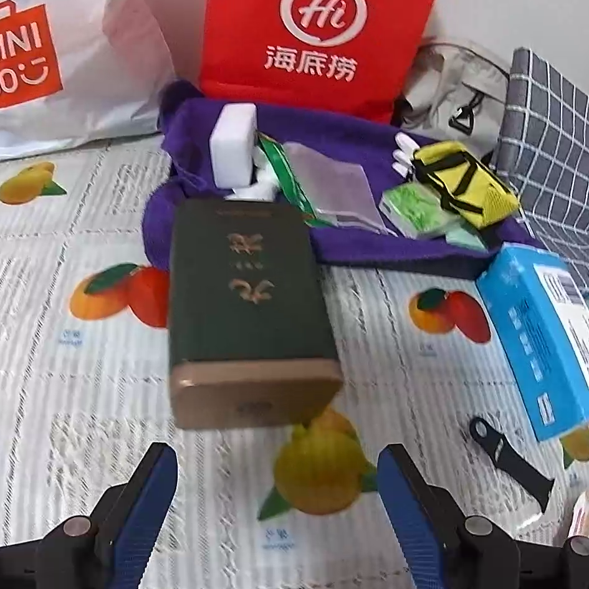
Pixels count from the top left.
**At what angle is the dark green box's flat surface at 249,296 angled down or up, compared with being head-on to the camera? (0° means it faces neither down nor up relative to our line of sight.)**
Up by 37 degrees

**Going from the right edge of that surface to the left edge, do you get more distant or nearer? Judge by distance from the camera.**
Nearer

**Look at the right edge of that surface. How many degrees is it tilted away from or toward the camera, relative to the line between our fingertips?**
Away from the camera by 9 degrees

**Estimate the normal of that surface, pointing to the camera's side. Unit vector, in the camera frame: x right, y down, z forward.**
[0.21, -0.60, -0.77]

